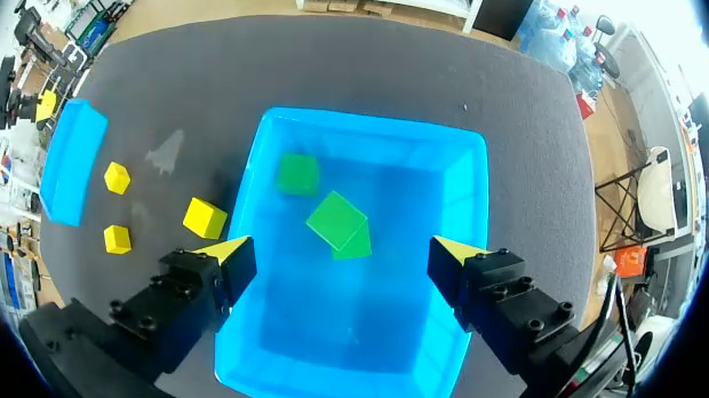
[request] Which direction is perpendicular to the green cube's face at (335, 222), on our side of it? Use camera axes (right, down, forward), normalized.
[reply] [-0.03, -0.22, -0.98]
